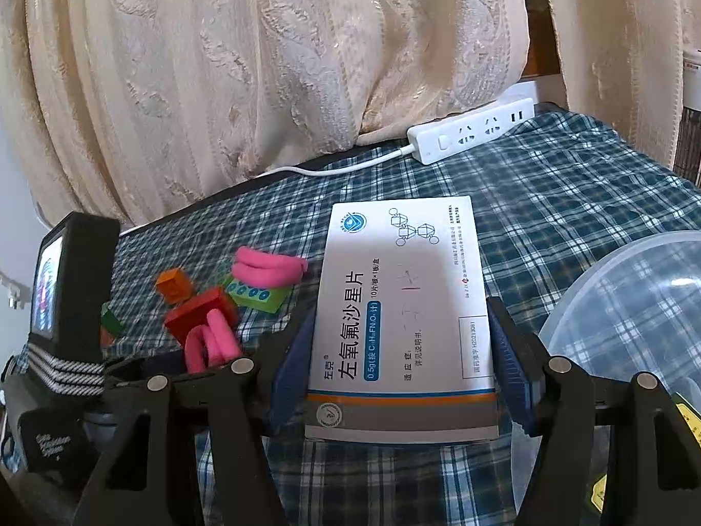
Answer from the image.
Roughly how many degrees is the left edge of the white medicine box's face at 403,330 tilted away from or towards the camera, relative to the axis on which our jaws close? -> 5 deg away
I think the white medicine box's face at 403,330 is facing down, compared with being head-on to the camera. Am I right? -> no
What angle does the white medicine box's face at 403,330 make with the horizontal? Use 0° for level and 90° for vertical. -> 19 deg
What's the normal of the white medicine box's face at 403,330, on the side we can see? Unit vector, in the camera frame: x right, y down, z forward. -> x=-0.23, y=-0.51, z=-0.83
